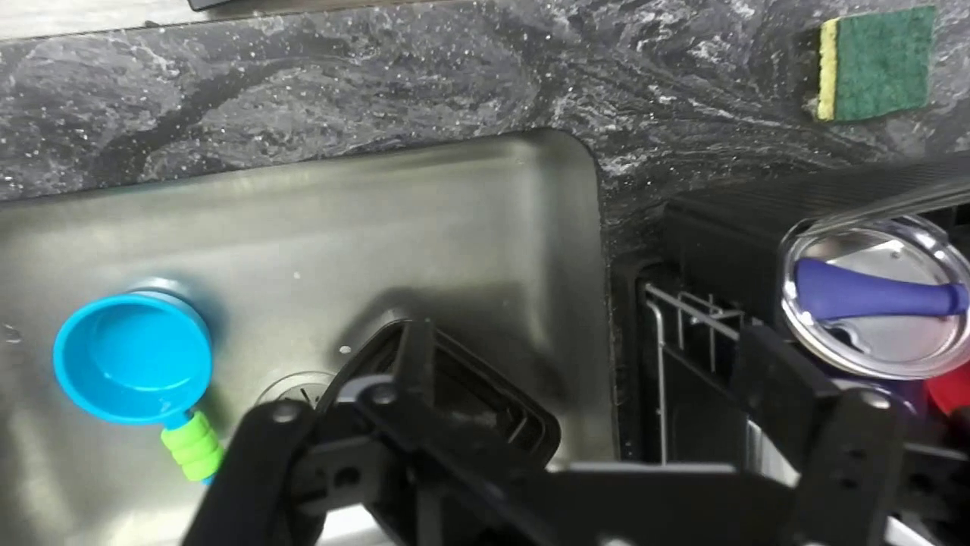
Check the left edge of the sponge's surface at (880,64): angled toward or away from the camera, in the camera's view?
toward
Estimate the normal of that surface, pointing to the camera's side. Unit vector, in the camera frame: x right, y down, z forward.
(0.21, 0.22, -0.95)
